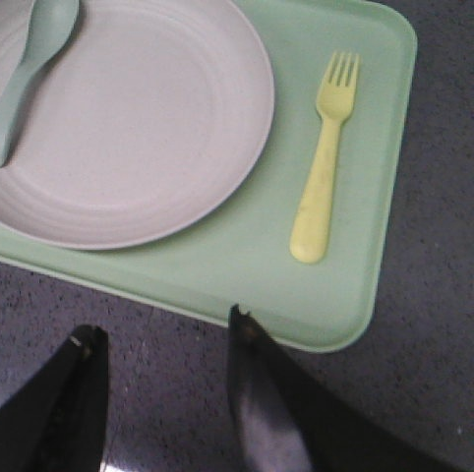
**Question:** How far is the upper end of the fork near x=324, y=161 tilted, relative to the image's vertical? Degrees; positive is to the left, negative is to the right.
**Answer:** -10

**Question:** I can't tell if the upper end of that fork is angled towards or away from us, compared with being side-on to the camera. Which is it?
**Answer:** away from us

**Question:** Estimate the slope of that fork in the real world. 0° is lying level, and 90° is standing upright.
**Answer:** 2 degrees

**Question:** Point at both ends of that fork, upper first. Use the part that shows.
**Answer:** x=344, y=52 and x=305, y=262

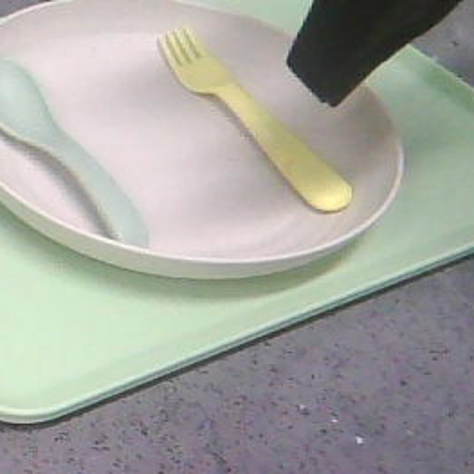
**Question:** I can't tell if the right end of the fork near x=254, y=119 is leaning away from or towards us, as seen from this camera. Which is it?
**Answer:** towards us

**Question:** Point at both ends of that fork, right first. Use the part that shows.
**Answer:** x=345, y=206 and x=164, y=32

